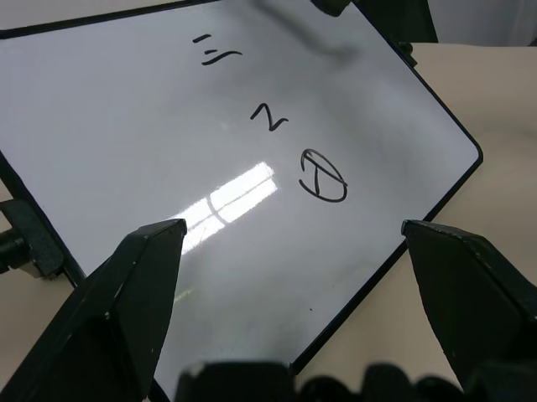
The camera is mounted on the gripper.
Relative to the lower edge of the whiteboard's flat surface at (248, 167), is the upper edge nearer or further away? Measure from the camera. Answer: further away
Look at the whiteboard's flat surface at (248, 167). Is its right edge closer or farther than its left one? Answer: farther
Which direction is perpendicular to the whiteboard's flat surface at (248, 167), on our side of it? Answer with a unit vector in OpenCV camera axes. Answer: x=0.38, y=-0.39, z=-0.84
